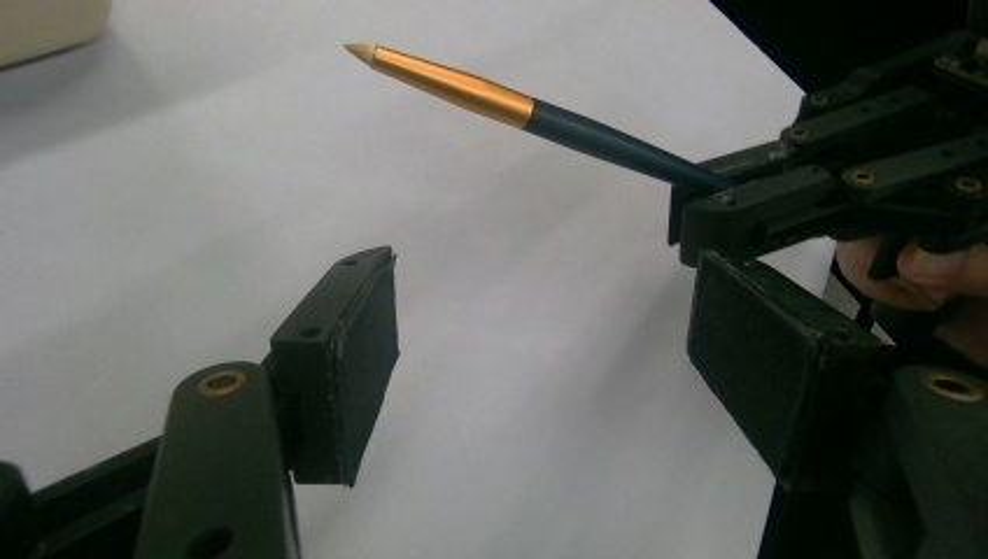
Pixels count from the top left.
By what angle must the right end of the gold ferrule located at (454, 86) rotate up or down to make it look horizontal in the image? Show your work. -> Ends: right (530, 115); left (373, 55)
Result: turn it up by 21°
